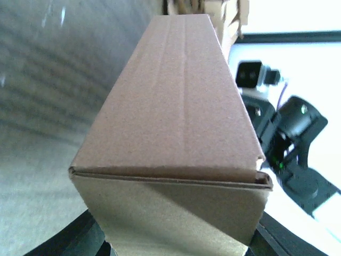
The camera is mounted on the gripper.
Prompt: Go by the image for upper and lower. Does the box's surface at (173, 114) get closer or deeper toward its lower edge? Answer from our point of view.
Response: closer

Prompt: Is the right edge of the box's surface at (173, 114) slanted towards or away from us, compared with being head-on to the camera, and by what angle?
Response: towards by 4°

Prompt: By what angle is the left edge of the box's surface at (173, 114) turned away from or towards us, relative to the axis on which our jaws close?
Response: away by 2°

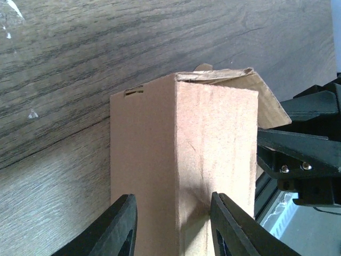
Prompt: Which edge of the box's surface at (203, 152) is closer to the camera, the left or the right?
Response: left

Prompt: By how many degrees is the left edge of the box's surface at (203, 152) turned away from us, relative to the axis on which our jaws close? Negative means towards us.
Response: -29

